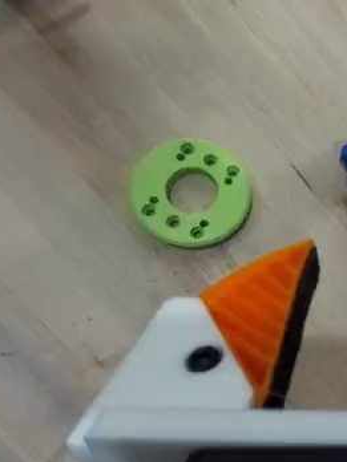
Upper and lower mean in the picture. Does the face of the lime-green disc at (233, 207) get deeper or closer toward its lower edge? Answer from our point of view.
Closer

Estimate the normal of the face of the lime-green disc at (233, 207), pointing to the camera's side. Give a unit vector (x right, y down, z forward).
(-0.09, -0.18, -0.98)

